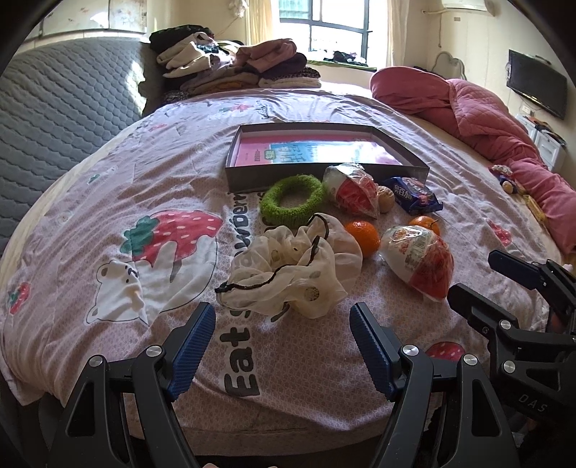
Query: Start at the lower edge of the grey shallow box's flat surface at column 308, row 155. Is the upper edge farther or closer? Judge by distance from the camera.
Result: farther
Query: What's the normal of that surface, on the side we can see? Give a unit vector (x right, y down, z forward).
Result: (0.00, -0.74, -0.67)
